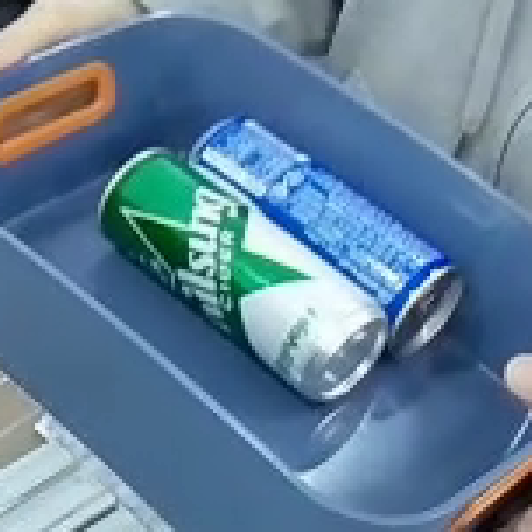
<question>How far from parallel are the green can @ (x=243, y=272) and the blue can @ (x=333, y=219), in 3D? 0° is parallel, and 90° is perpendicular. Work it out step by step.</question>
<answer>Ends: left (x=113, y=178); right (x=370, y=371)
Axis, right to left (right, down, forward): [-0.73, -0.55, 0.40]
Other ends: right (x=455, y=315); left (x=206, y=128)
Other axis, left to right: [0.72, 0.57, -0.39]
Result: 2 degrees</answer>
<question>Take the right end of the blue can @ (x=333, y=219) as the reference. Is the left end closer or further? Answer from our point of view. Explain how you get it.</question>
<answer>Ends: left (x=206, y=128); right (x=455, y=315)
Axis, right to left (right, down, forward): [-0.72, -0.57, 0.39]
Result: Further</answer>
